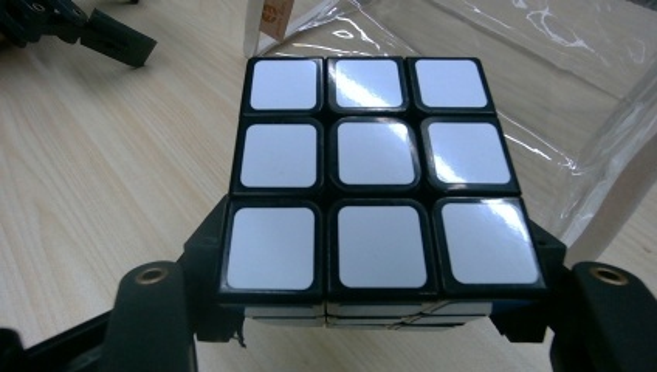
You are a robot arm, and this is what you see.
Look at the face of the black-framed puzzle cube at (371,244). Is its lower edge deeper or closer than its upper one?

closer

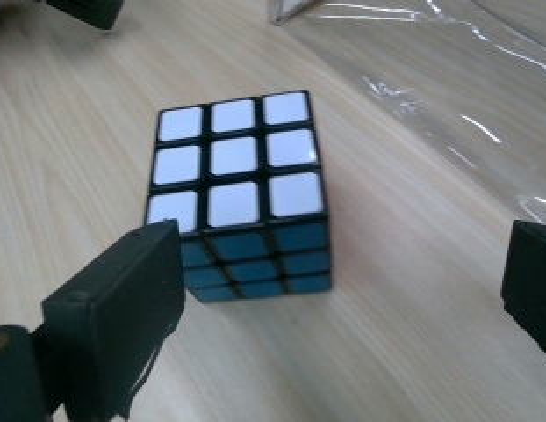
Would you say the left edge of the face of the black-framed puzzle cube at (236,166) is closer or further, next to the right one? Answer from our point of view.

further

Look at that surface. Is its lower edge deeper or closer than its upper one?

closer

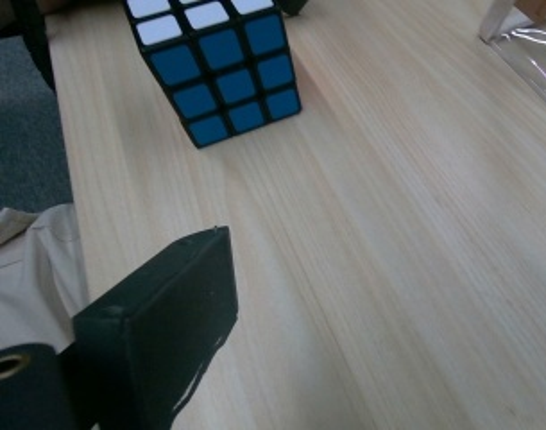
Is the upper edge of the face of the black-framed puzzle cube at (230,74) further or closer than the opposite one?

closer

